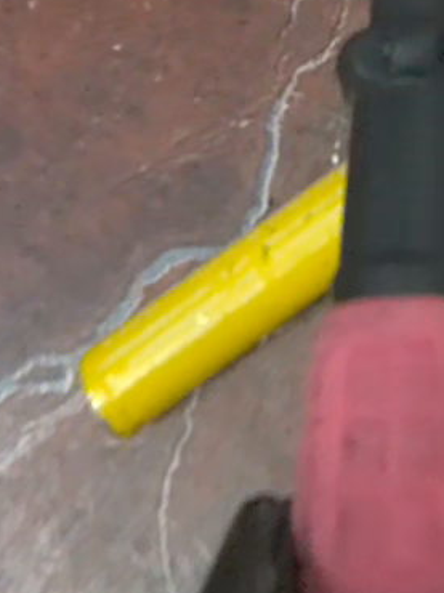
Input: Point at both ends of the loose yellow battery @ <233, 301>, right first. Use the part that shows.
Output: <360, 197> and <95, 414>
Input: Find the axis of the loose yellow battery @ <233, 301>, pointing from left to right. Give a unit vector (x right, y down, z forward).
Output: (0.79, -0.57, -0.22)
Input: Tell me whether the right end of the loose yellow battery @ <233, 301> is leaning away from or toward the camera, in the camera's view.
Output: toward
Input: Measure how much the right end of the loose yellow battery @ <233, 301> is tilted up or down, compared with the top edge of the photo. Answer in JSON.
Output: {"direction": "up", "degrees": 39}
